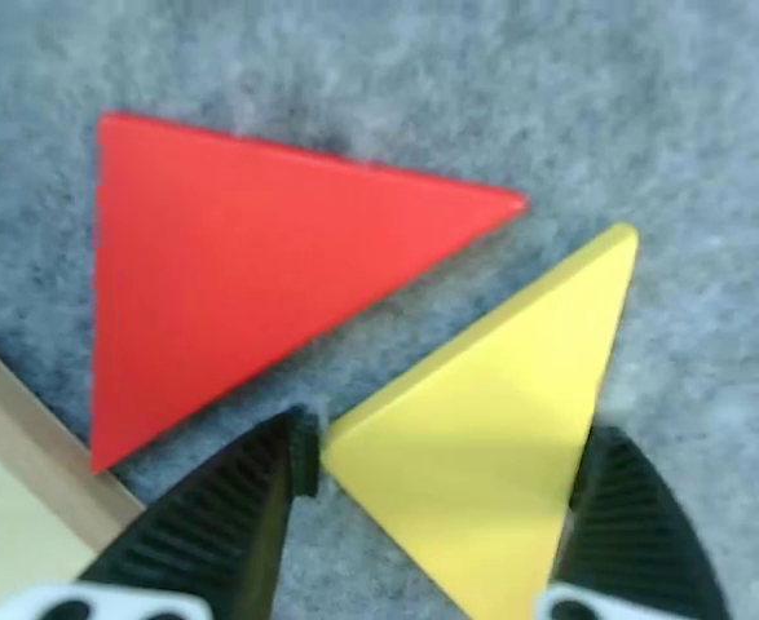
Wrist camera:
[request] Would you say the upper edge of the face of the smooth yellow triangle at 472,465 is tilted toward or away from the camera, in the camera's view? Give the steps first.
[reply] Normal (right, down, forward): (-0.01, 0.38, -0.93)
Result: toward the camera
